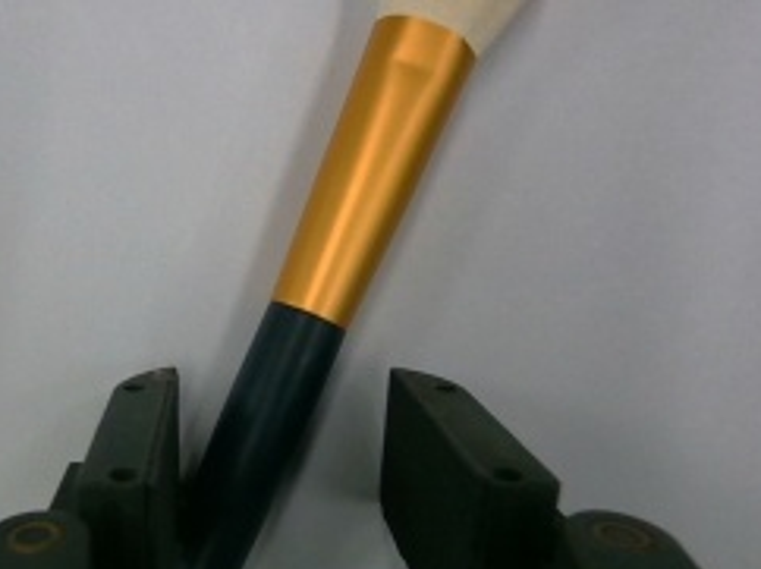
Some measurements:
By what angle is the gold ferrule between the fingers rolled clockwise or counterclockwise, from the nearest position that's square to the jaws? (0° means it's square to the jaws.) CW by 24 degrees
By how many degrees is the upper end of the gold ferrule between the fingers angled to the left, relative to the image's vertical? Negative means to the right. -23
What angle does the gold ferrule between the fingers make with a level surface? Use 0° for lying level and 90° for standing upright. 1 degree
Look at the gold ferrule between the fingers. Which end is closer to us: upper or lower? lower
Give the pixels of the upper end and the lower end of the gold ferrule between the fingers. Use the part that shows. <432, 24> and <308, 314>
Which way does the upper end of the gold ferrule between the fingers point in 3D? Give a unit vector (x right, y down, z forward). x=0.38, y=-0.91, z=0.17
